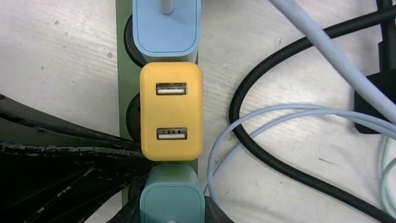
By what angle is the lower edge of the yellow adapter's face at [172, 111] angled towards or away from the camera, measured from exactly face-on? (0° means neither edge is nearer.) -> Towards by 5°
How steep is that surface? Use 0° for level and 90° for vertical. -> 4°
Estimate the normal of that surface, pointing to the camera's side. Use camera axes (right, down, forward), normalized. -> x=0.05, y=-0.09, z=-0.99
